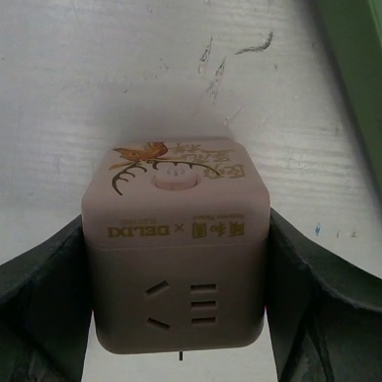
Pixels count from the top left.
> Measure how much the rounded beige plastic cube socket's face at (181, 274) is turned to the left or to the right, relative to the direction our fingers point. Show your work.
Normal (right, down, forward): (0.04, 0.40, -0.91)
Fingers: (0.02, -0.81, 0.58)
Result: 4° right.
